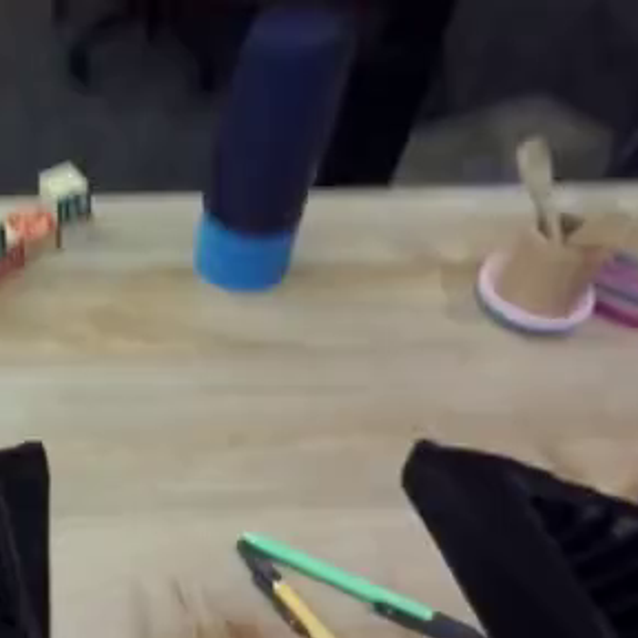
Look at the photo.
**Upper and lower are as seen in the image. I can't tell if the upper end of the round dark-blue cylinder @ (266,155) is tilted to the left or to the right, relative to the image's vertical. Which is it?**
right

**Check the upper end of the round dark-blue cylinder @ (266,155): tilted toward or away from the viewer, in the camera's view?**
toward

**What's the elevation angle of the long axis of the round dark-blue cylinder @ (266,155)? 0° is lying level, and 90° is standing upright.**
84 degrees

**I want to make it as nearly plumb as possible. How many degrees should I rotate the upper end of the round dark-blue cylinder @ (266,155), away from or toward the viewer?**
turn it toward the viewer by 5 degrees

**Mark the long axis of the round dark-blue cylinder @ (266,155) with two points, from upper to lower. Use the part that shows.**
(309,6) and (227,288)

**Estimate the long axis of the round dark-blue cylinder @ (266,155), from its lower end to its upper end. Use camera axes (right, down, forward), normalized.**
x=0.28, y=-0.73, z=-0.62

